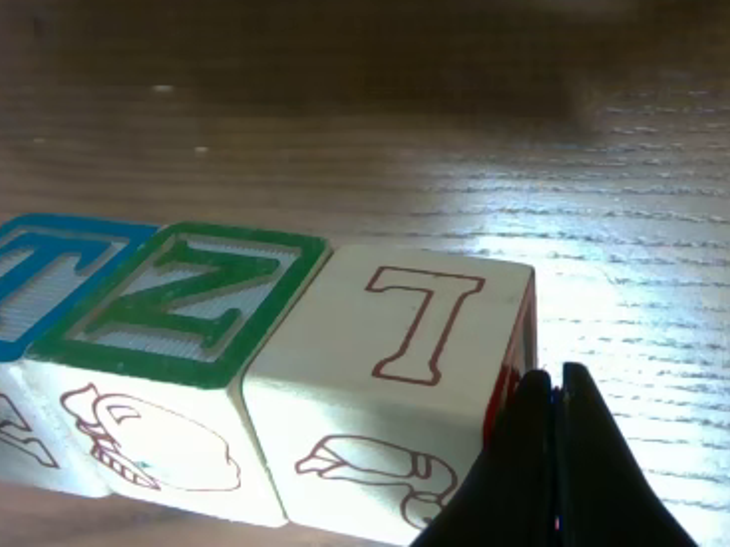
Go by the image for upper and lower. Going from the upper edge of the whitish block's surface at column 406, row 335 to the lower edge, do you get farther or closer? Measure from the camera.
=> Closer
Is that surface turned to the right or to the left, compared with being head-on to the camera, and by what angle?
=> To the left by 10 deg
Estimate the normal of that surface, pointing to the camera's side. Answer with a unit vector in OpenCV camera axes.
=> [-0.16, -0.73, -0.67]
